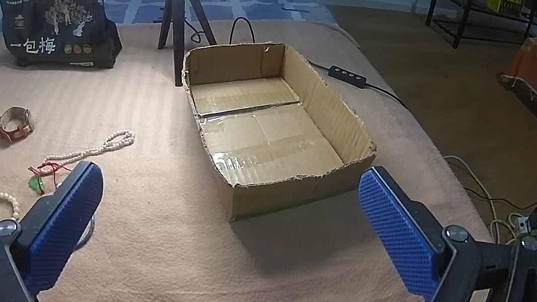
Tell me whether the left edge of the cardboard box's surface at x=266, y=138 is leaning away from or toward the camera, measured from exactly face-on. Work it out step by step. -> Normal (right, down, forward): x=0.12, y=-0.70, z=-0.70
Result: toward
